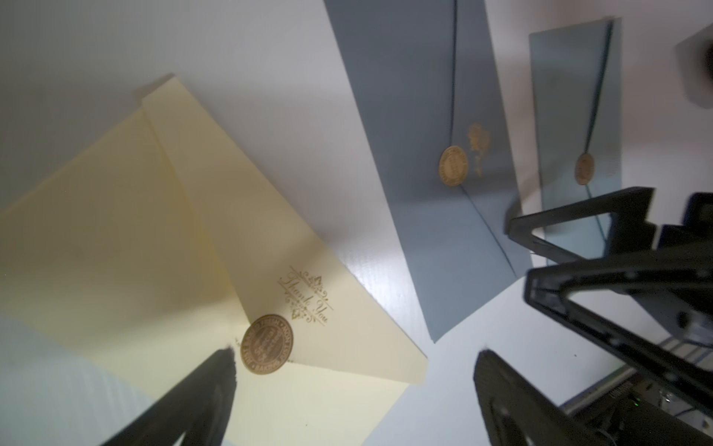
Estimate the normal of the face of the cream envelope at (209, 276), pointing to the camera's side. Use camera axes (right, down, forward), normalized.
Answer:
x=0.35, y=0.15, z=-0.92
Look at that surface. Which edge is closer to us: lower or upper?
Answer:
The upper edge
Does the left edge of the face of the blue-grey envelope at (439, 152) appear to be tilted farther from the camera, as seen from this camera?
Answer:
No
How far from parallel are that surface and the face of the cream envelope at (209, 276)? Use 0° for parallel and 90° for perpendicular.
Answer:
1 degree
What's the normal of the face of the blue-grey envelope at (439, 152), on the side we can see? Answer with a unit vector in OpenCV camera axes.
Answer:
x=0.36, y=0.14, z=-0.92
